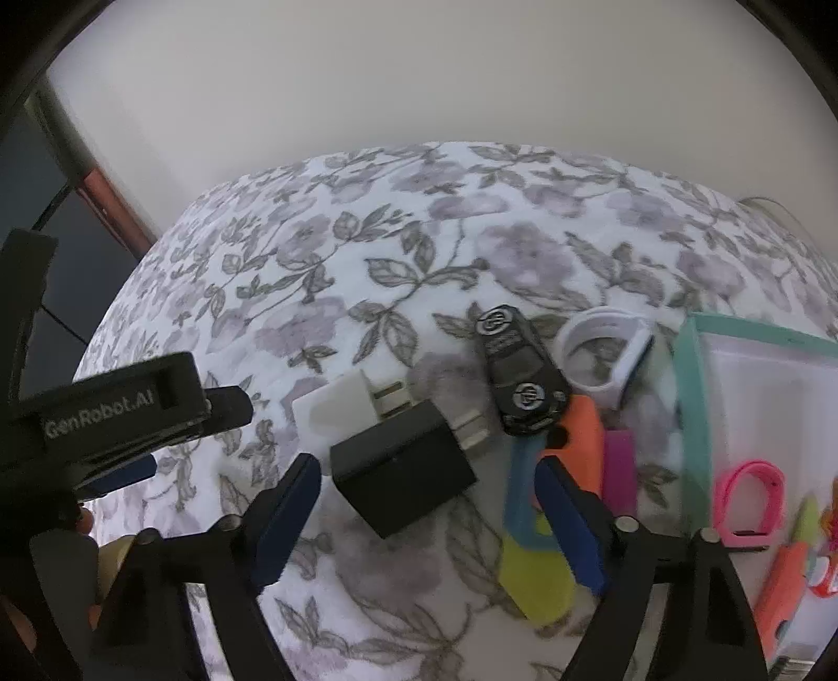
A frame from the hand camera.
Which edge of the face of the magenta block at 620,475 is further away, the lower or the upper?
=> the upper edge
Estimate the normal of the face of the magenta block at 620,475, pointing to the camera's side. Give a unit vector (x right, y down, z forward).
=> (-0.21, -0.53, -0.82)
